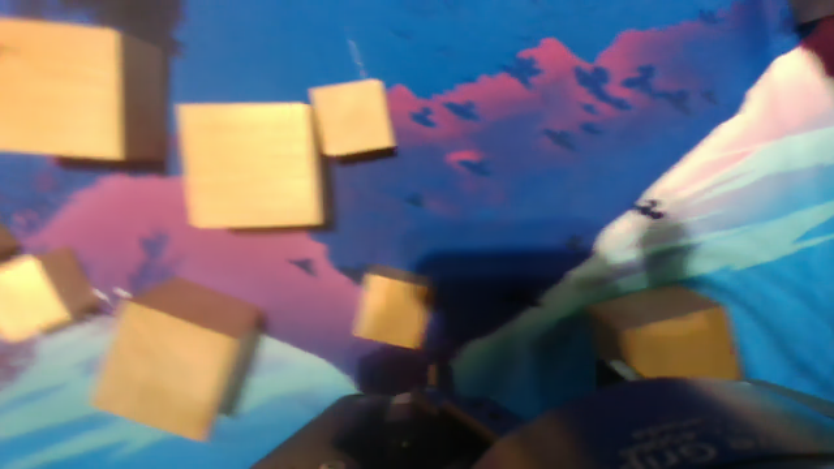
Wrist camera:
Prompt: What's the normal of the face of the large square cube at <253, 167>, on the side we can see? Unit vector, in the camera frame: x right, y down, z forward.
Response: (0.06, 0.12, -0.99)

